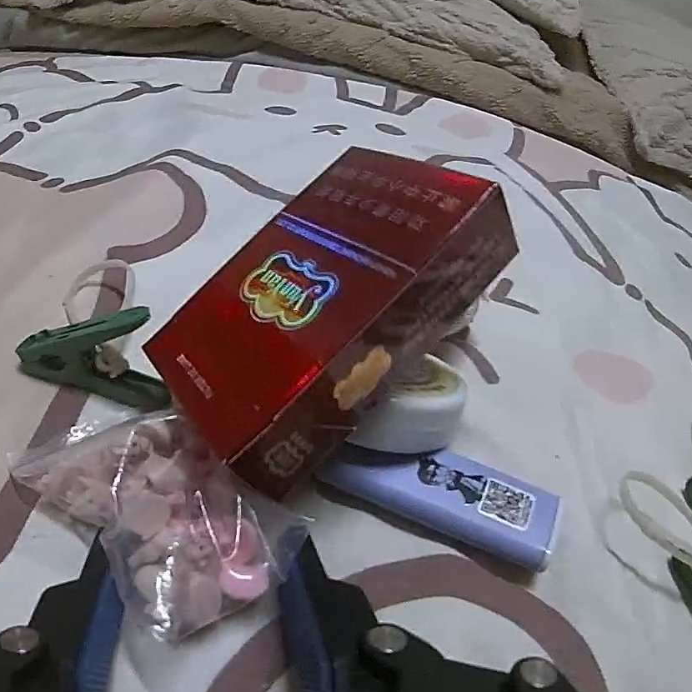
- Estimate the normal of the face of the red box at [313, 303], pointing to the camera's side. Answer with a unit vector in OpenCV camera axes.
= [-0.36, -0.56, -0.75]
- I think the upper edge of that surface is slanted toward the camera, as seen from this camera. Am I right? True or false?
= False.
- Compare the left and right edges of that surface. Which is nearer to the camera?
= The right edge.
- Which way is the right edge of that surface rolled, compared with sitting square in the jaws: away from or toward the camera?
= Toward the camera.
